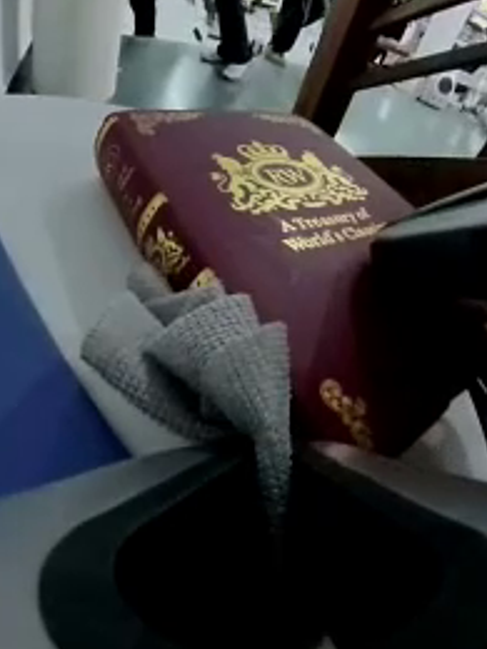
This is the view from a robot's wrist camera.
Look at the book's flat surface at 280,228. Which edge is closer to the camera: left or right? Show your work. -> Normal (right, down, forward): x=0.27, y=-0.55, z=-0.79
Result: The left edge
